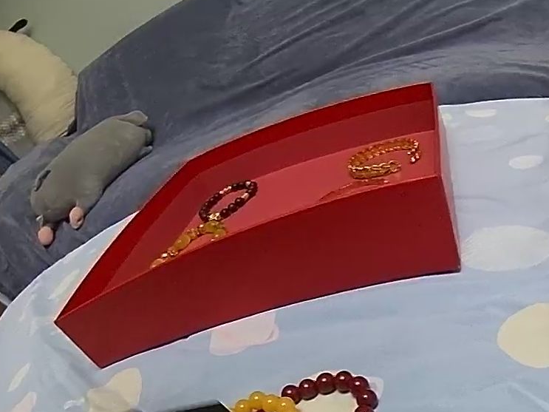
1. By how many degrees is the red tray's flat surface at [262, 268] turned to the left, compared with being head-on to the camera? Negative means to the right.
16
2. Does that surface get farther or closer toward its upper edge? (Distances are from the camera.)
closer
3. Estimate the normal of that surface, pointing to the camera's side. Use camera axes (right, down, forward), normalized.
(-0.22, 0.47, -0.86)
